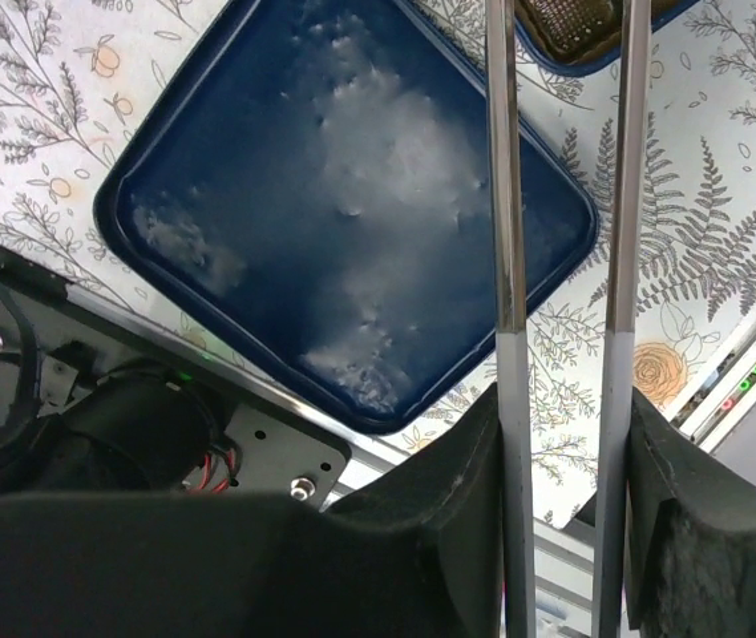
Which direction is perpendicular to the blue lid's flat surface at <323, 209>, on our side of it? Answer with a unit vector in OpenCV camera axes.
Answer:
x=-0.25, y=0.38, z=-0.89
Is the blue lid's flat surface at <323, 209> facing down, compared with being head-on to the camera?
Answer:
yes
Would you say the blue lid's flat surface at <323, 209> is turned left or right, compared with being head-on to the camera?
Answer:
left
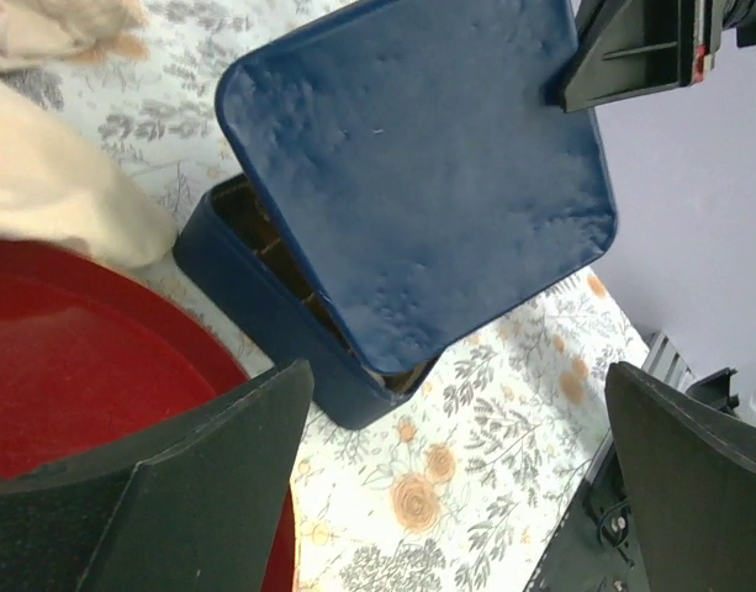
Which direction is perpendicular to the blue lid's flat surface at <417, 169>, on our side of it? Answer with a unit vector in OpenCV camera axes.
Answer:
x=0.23, y=0.35, z=-0.91
